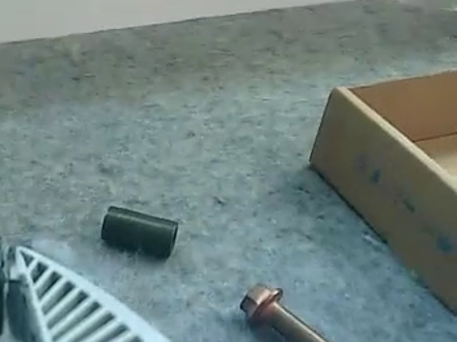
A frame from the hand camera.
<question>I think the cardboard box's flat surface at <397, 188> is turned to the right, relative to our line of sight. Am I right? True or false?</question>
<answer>False.</answer>
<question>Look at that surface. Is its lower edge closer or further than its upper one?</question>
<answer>Further.</answer>
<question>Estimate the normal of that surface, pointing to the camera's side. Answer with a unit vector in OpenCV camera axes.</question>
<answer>x=-0.88, y=0.18, z=-0.43</answer>
